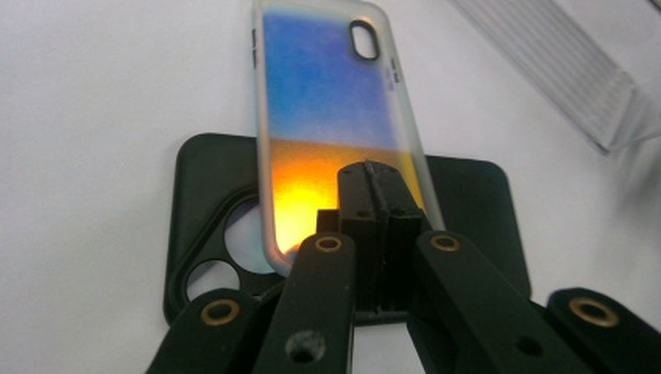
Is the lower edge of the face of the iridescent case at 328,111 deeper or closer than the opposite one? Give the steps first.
Normal (right, down, forward): x=0.31, y=-0.37, z=-0.87
Result: Closer
